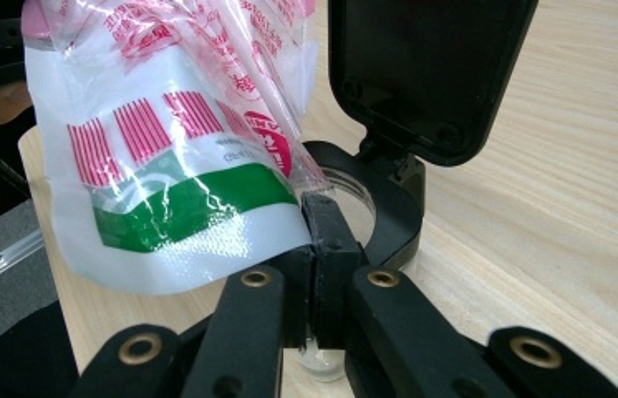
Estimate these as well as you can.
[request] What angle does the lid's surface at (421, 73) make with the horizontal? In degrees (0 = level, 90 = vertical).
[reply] 80°
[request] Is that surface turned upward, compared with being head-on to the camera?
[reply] Nope
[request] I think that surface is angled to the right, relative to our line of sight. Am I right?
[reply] Nope
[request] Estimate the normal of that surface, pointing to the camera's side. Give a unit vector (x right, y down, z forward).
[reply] (-0.79, 0.44, -0.42)
